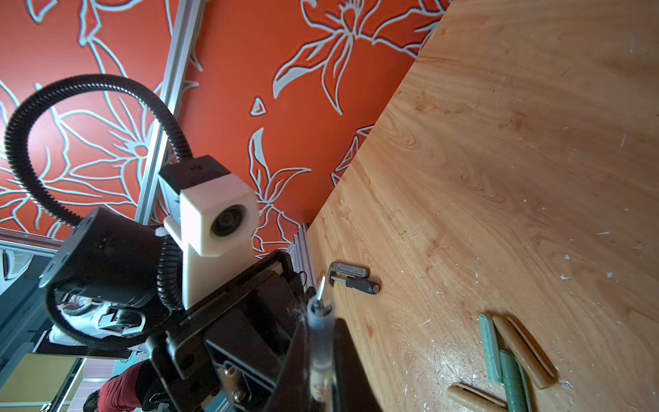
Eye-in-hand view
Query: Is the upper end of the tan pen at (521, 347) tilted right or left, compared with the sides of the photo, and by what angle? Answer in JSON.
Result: {"direction": "left", "degrees": 35}
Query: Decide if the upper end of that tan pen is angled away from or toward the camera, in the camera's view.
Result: Away
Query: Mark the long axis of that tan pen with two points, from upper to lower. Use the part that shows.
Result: (497, 314) and (549, 386)
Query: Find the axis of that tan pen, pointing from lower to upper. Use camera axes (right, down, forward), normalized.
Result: [-0.18, -0.64, 0.74]
